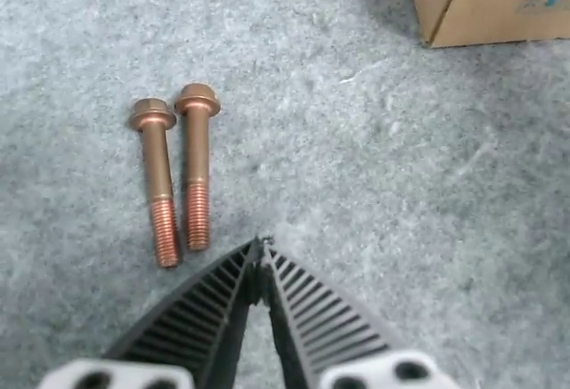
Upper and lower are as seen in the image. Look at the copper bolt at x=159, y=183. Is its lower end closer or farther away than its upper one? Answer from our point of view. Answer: closer
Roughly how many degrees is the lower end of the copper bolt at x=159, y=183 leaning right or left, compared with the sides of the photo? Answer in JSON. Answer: {"direction": "right", "degrees": 6}
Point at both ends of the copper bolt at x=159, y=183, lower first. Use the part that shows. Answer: x=168, y=267 and x=150, y=98
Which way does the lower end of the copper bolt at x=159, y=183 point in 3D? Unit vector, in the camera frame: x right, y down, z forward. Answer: [0.19, 0.94, -0.27]
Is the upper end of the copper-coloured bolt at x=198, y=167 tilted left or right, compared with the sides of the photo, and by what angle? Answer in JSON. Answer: {"direction": "none", "degrees": 0}
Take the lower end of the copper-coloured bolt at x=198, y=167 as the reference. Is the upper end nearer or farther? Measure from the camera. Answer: farther
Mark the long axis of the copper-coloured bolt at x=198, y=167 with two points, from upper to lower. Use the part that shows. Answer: x=197, y=83 and x=198, y=249
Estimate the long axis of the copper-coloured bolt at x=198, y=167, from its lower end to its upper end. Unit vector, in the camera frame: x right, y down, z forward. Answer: [-0.06, -0.96, 0.27]
